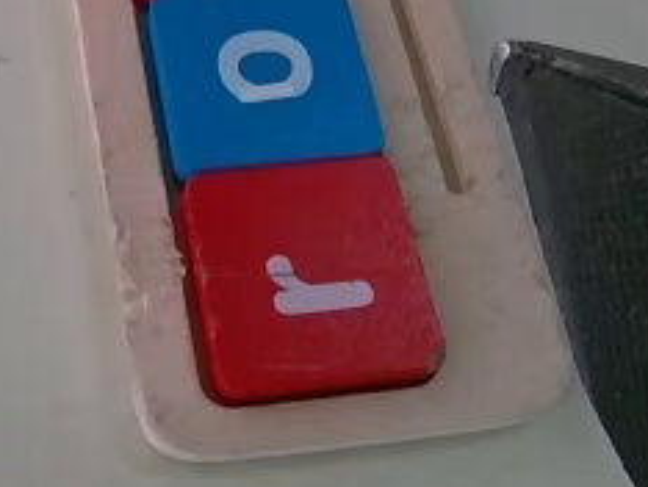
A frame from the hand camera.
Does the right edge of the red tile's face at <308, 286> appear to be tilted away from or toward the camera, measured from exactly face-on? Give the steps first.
Normal (right, down, forward): [0.26, -0.25, -0.93]
Result: away
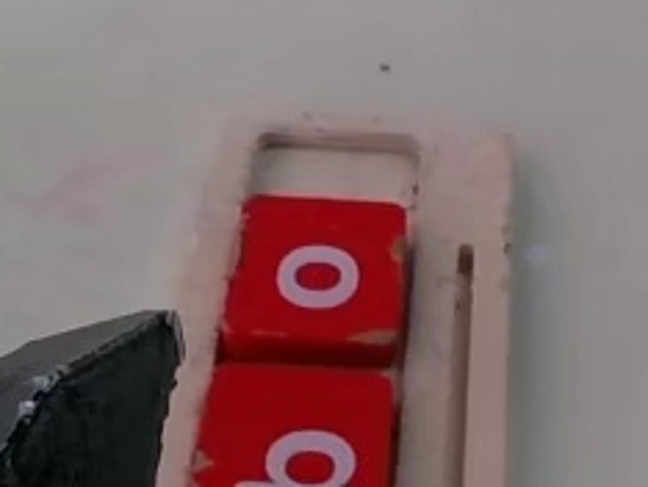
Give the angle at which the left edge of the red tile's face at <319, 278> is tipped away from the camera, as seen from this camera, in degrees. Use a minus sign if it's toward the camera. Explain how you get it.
Normal (right, down, forward): [-0.03, -0.59, -0.81]
Result: 3
